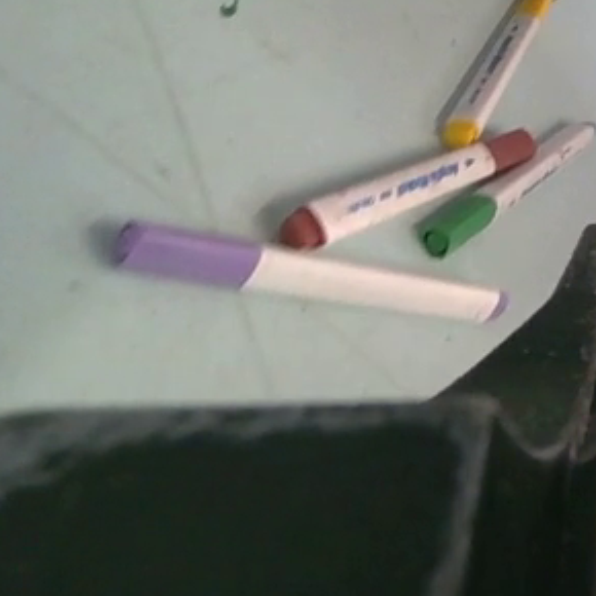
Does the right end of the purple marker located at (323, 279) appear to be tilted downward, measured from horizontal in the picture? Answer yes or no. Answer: Yes.
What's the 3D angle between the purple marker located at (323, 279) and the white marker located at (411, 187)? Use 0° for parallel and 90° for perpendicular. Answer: 29 degrees.
